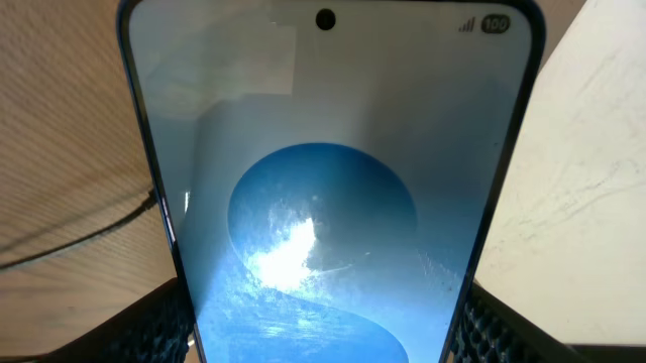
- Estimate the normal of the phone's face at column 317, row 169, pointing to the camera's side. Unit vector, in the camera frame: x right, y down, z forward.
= x=-0.05, y=0.41, z=-0.91
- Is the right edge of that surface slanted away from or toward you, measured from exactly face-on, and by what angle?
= 4° toward
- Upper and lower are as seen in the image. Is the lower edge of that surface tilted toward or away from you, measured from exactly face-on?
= away
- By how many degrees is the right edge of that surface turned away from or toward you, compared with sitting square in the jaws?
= 2° toward
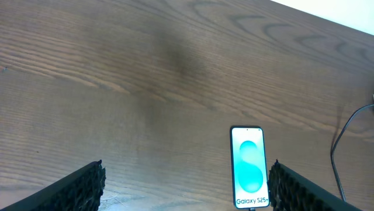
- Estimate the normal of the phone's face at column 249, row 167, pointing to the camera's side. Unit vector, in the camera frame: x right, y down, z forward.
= x=0.19, y=-0.26, z=-0.95
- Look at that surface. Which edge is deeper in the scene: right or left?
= right
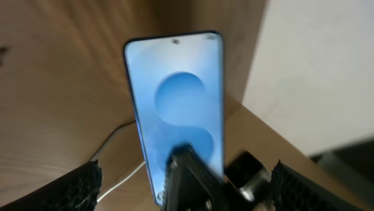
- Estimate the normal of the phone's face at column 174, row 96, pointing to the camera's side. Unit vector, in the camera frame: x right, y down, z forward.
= x=0.30, y=0.37, z=-0.88
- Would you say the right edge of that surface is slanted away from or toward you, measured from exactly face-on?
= away
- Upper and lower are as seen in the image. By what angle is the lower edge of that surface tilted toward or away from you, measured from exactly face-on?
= 20° away
